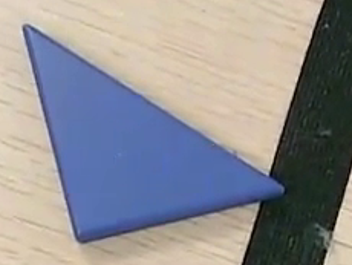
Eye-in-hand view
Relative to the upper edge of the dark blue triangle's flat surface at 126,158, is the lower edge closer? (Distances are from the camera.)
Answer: yes
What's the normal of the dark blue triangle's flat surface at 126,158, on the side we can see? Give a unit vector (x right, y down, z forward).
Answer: [0.07, -0.25, -0.97]
